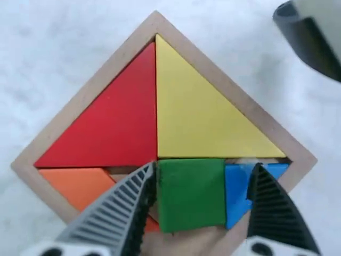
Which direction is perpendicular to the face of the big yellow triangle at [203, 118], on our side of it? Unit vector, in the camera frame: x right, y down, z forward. (-0.01, -0.04, -1.00)
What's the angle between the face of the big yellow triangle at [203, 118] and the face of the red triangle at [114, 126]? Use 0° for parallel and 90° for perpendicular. 2°
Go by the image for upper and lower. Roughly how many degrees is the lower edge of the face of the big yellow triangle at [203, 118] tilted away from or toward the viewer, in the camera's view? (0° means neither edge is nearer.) 5° toward
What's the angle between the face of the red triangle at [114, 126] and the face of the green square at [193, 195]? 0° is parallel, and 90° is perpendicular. 6°
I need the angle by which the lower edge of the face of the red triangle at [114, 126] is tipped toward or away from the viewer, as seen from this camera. 3° toward
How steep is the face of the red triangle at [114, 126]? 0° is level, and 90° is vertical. 1°
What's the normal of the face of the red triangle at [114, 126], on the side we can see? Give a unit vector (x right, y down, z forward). (-0.05, -0.04, -1.00)
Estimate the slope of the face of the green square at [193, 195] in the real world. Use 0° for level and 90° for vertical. 5°
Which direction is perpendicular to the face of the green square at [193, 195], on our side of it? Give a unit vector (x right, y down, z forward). (0.06, -0.02, -1.00)
